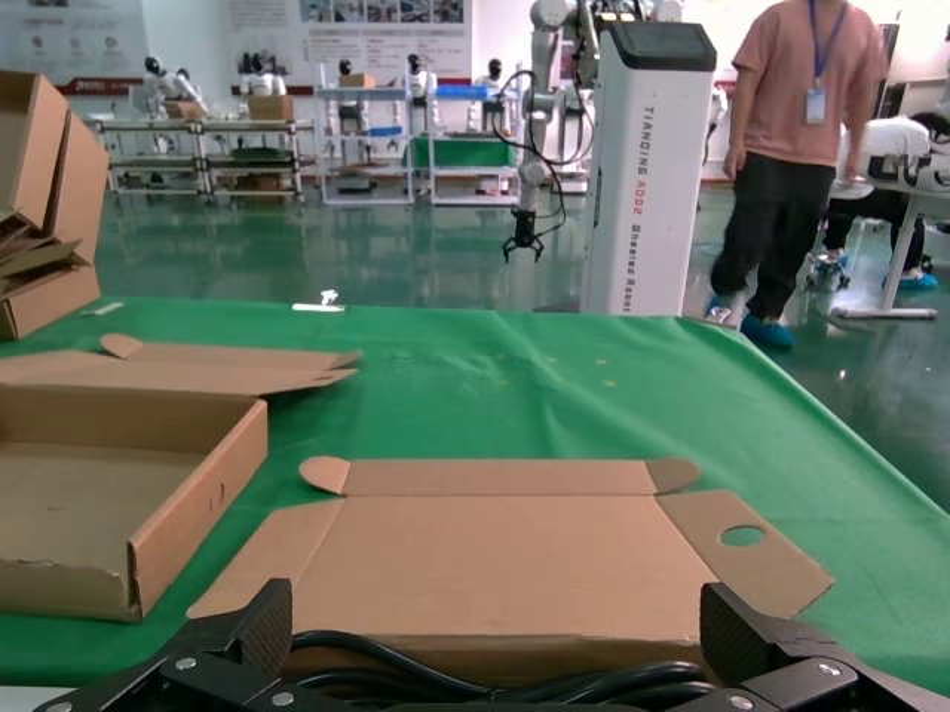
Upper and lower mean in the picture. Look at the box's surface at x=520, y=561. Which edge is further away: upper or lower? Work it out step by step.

Normal (right, down, forward): x=-0.01, y=-0.99, z=-0.15
Result: upper

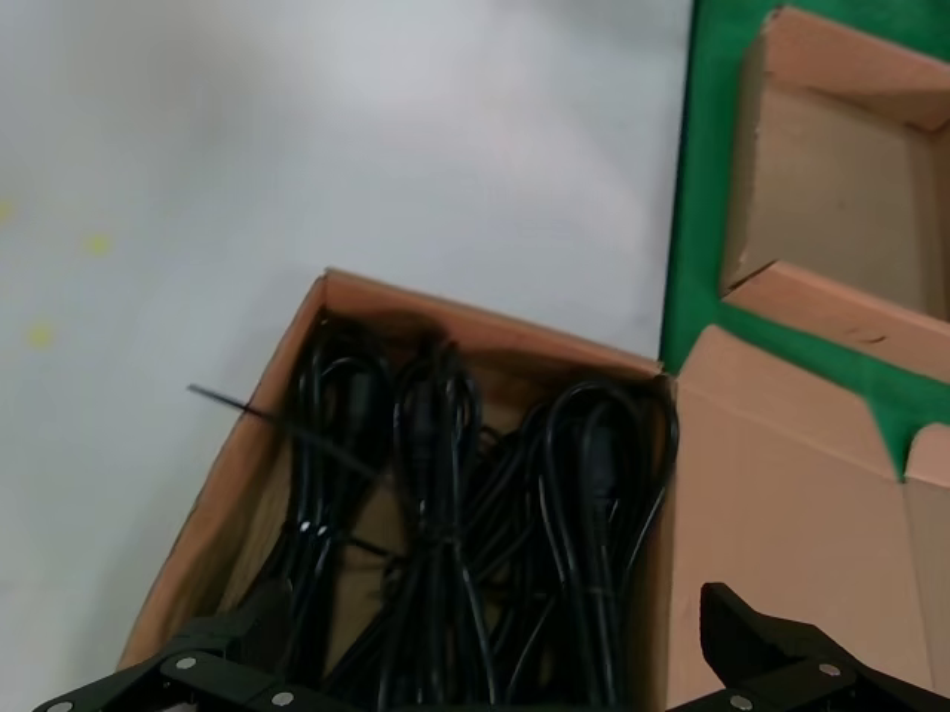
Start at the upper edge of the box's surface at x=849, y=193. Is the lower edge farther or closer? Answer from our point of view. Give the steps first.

Normal (right, down, forward): x=0.17, y=-0.38, z=-0.91
Result: closer

